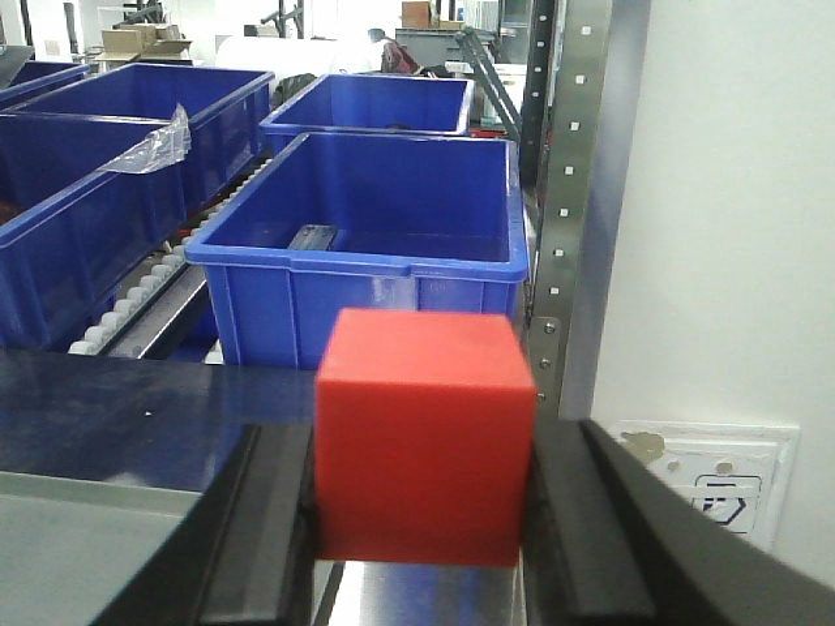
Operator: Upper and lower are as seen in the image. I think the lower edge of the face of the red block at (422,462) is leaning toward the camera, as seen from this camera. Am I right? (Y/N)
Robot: N
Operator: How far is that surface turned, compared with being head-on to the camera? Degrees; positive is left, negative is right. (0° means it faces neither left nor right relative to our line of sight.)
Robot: -6
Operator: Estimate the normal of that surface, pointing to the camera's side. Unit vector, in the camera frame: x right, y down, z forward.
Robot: x=0.08, y=0.42, z=-0.91
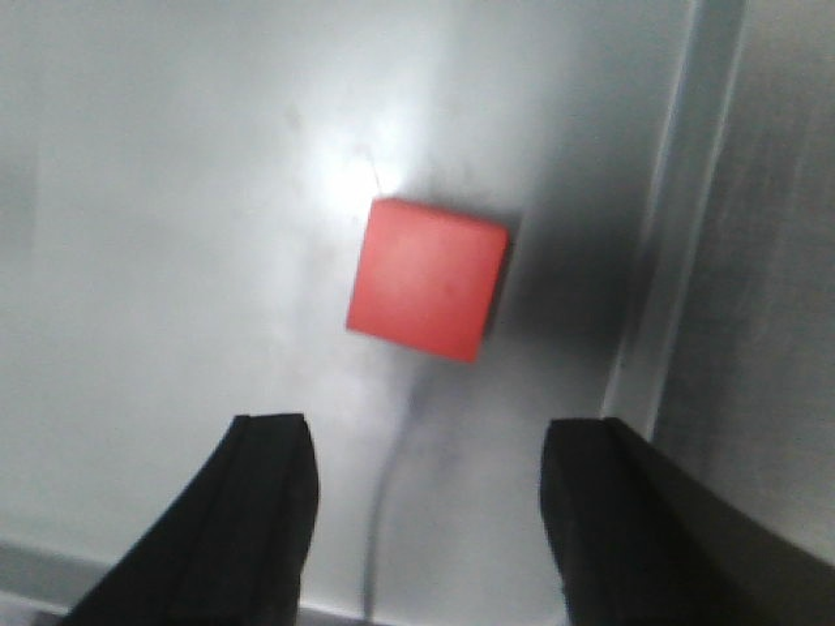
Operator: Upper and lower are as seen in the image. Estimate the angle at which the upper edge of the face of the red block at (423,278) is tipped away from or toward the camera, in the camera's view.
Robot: toward the camera by 7 degrees
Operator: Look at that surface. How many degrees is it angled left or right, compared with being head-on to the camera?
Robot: left by 11 degrees
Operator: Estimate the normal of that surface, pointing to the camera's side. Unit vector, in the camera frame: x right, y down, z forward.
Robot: x=-0.19, y=0.17, z=-0.97
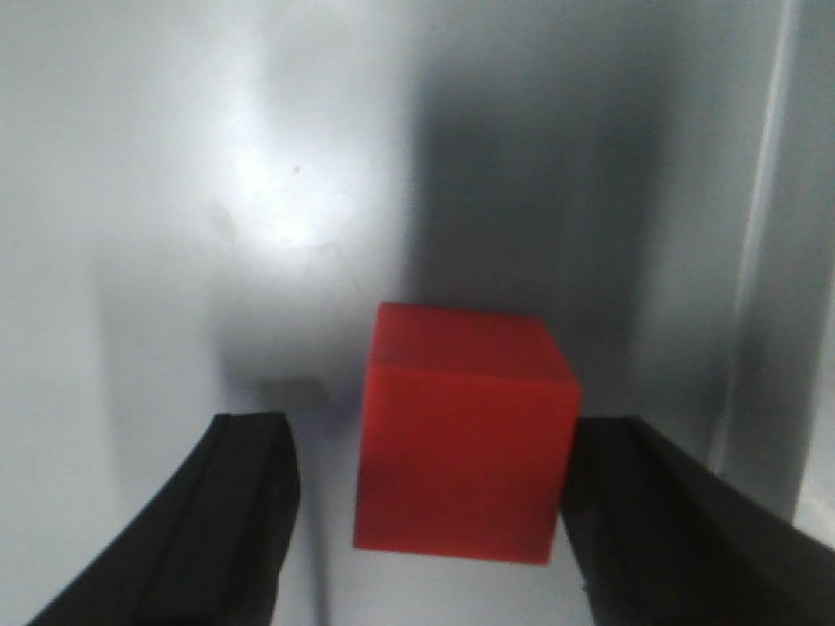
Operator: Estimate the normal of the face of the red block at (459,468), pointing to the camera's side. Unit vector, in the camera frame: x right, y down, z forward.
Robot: x=-0.03, y=0.28, z=-0.96
